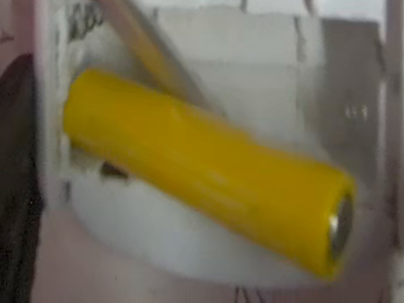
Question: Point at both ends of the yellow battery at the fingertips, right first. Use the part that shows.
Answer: 349,239 and 68,92

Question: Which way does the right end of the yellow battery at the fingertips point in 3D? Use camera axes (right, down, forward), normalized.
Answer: x=0.89, y=0.37, z=-0.27

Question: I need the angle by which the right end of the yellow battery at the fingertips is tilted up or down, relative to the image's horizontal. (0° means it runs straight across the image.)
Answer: 28 deg down

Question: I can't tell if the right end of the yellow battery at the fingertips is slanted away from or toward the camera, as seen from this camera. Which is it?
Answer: toward the camera

